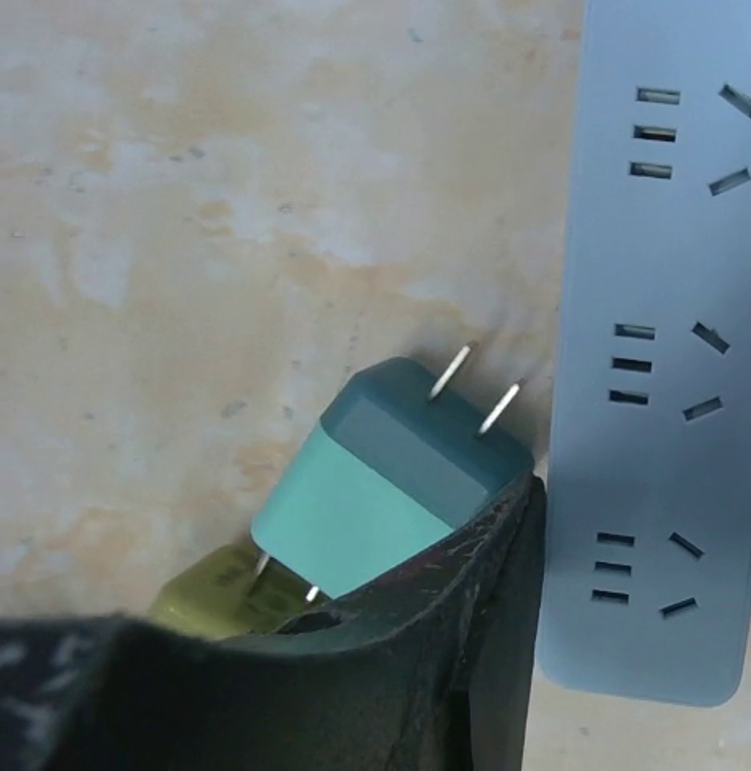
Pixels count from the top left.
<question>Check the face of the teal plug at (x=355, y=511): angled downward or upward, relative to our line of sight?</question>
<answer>down</answer>
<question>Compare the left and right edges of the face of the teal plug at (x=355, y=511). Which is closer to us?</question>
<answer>right</answer>
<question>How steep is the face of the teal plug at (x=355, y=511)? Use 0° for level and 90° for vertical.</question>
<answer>4°</answer>
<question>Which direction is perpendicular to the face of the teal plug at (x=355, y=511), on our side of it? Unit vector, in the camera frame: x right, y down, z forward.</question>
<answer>(-0.46, 0.21, -0.86)</answer>
